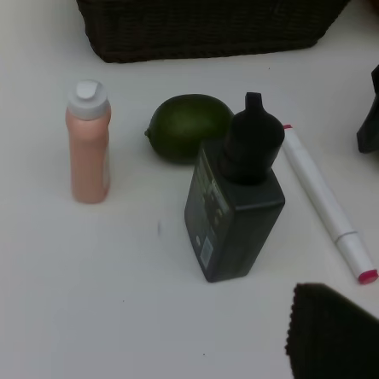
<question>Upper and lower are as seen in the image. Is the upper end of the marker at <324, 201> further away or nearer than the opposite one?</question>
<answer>further away</answer>
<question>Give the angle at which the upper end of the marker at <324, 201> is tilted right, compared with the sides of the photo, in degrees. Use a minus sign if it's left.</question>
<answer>-30</answer>
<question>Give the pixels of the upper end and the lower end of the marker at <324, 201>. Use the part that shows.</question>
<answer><281, 127> and <371, 282></answer>
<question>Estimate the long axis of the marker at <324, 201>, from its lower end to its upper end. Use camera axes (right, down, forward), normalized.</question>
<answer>(-0.31, -0.80, 0.51)</answer>
